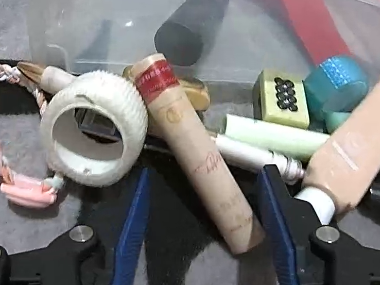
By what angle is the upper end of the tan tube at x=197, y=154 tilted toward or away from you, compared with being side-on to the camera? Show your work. Ends: upper x=144, y=58; lower x=252, y=247
Axis, lower to upper (right, down, forward): (-0.49, -0.87, 0.04)
Result: 0 degrees.
